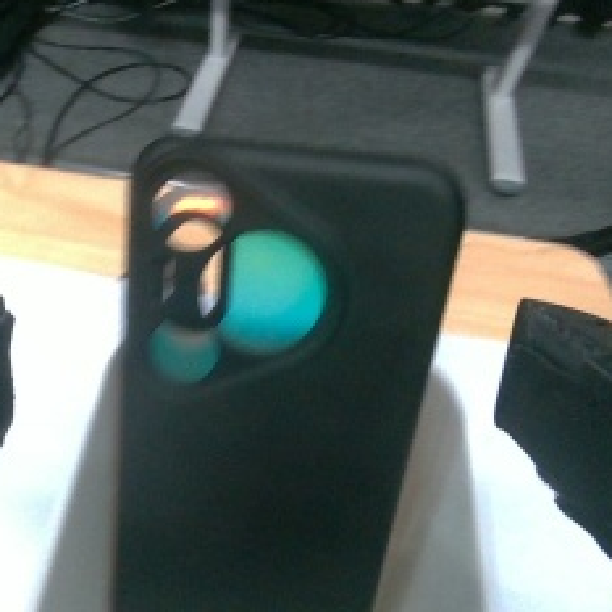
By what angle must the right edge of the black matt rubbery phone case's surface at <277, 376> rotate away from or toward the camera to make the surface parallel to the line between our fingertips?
Turn it 10 degrees away from the camera
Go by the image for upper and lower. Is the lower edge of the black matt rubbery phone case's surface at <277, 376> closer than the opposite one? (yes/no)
No
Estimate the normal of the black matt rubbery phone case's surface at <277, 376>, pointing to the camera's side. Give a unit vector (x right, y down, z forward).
x=0.02, y=0.25, z=-0.97
